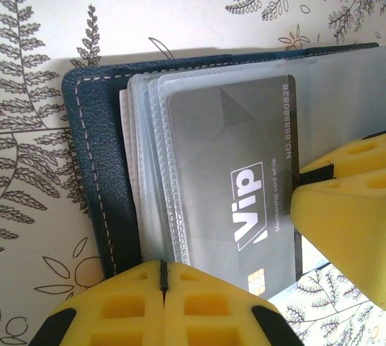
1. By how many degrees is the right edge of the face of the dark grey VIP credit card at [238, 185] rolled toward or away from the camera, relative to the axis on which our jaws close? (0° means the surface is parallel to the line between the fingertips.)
28° away
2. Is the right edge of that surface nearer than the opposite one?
no
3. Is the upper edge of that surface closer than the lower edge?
yes
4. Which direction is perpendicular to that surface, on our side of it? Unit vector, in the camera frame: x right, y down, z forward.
(0.57, 0.13, -0.81)
